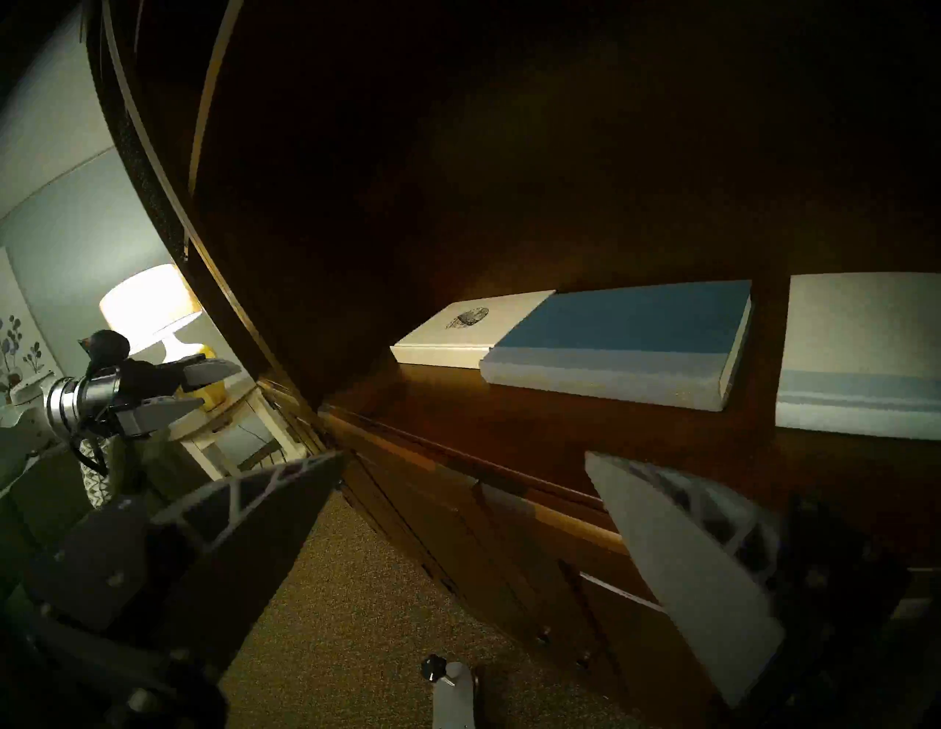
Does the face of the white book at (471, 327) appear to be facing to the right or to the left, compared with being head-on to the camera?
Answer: Left.
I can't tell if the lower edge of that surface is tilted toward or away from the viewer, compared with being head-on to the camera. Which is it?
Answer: Toward.
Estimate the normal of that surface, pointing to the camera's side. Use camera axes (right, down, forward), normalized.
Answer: (-0.40, -0.82, -0.41)
